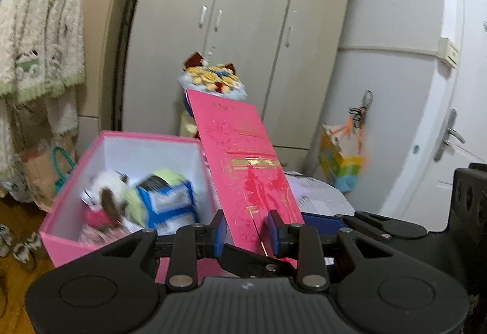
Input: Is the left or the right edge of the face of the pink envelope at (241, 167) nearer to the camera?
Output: The left edge
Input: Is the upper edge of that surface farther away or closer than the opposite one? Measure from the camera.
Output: Farther away
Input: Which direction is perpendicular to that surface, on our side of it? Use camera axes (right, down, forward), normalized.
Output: (0.57, -0.43, -0.70)
